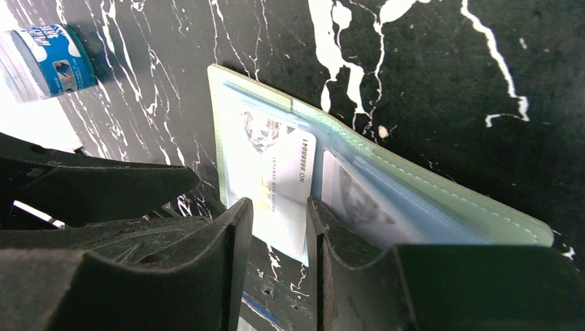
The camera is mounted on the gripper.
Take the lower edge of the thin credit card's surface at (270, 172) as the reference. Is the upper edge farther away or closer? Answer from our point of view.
closer
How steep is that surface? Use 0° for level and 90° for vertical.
2°
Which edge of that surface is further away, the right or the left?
the left edge
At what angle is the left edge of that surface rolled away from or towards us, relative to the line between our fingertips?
41° away from us
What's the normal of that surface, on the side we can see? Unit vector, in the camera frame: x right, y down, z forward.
[-0.64, 0.43, -0.64]
